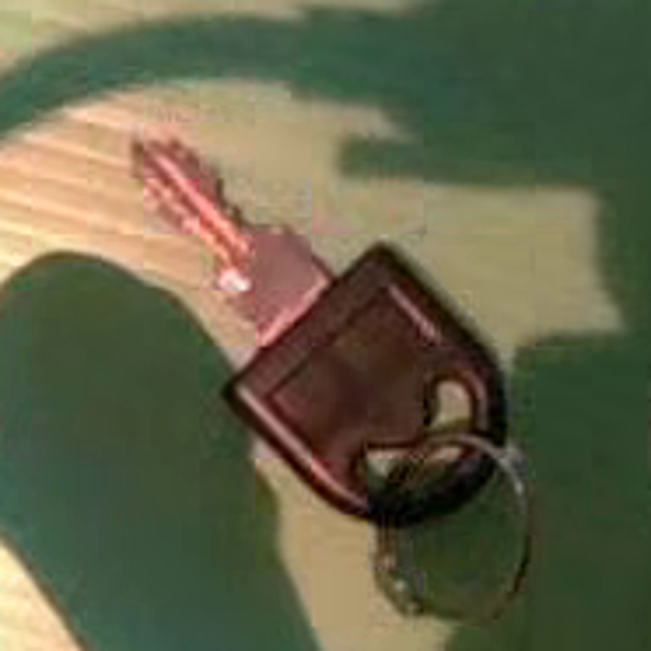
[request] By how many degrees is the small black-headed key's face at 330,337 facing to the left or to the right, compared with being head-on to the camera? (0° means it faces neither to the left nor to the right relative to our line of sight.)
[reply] 3 degrees to the left
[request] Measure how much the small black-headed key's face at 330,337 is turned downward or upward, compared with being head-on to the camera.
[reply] 1 degree downward
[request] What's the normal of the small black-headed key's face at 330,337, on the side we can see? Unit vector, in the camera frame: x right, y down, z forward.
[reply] (-0.06, 0.02, -1.00)
